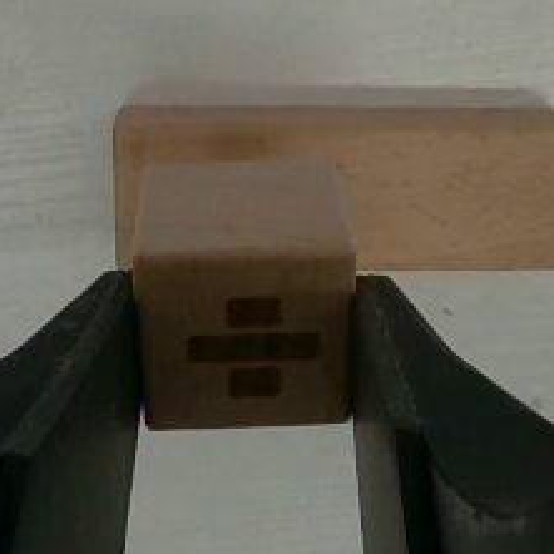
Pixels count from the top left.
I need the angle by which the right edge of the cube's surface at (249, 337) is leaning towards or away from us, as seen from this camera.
3 degrees away.
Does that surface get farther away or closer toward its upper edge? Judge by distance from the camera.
Closer.
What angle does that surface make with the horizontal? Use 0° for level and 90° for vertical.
1 degree.
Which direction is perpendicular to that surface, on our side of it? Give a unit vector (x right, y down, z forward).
(0.07, 0.43, -0.90)
